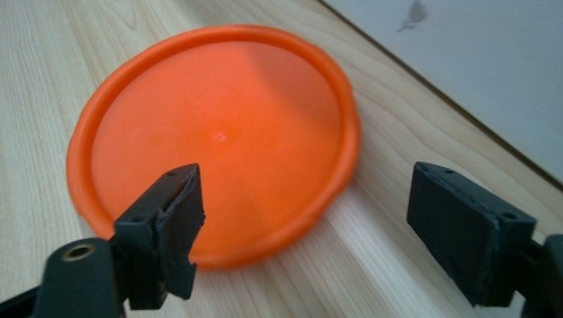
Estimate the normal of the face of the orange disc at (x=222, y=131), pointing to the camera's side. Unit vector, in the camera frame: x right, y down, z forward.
[-0.05, -0.45, -0.89]
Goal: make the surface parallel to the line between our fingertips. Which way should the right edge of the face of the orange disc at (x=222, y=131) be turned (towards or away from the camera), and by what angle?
turn it 3° away from the camera
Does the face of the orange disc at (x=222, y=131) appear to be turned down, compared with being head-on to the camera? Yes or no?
no
